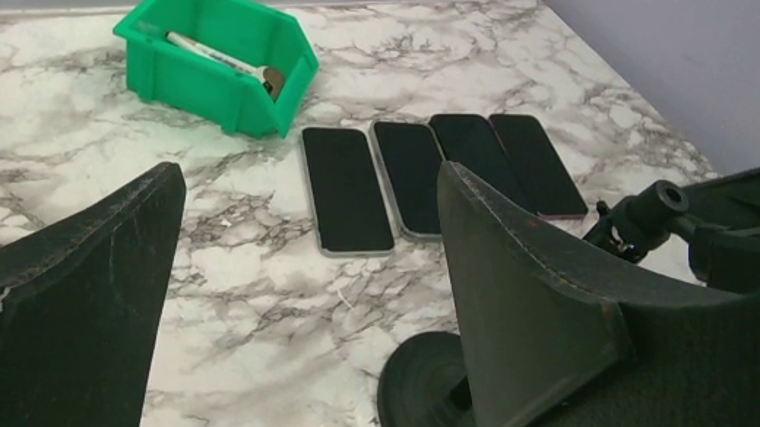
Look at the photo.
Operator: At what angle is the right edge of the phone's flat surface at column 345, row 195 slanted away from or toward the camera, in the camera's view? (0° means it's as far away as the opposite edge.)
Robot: away from the camera by 19°
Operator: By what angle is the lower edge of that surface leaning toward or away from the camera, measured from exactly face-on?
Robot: toward the camera by 38°
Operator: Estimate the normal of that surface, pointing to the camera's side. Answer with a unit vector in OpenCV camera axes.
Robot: (0.30, -0.57, -0.77)
